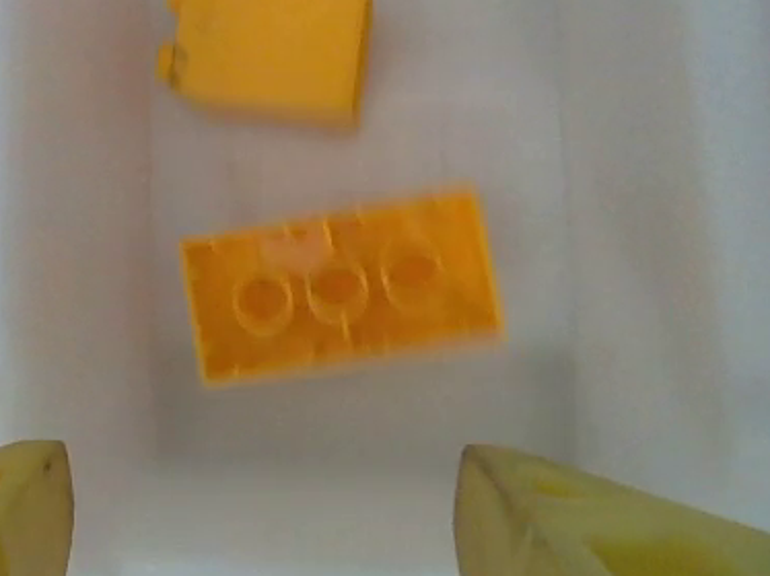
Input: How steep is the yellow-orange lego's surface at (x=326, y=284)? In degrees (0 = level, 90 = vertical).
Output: 2 deg
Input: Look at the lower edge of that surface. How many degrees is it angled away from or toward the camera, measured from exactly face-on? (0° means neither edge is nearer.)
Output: 5 deg away from the camera
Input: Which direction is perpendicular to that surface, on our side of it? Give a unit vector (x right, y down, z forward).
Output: x=0.02, y=0.10, z=-1.00
